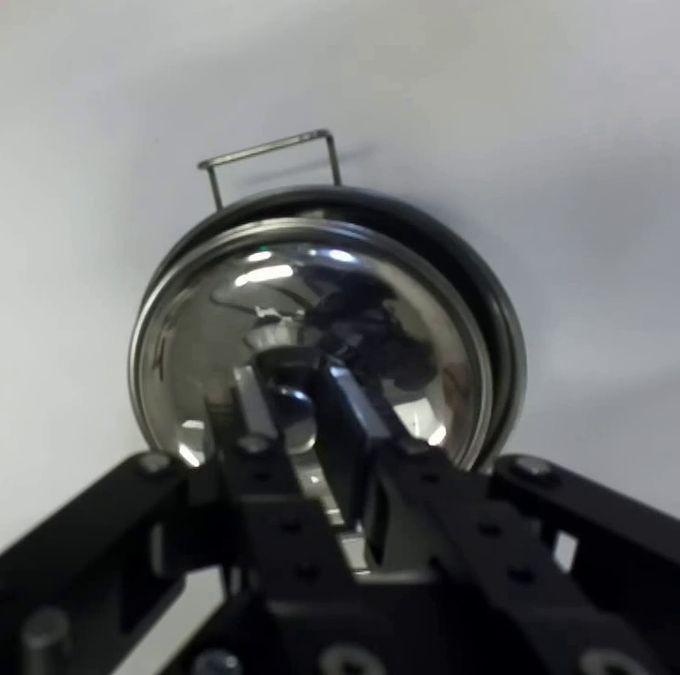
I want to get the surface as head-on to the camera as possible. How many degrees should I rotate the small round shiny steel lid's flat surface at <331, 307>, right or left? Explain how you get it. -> Normal (right, down, forward): x=0.01, y=0.27, z=-0.96
Result: 0 degrees
